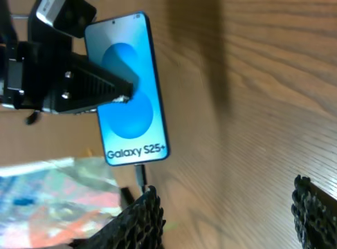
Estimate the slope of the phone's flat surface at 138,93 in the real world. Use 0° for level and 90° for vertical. 43 degrees
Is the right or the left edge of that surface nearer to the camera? right
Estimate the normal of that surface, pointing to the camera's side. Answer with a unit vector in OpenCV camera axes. [-0.37, 0.09, -0.92]
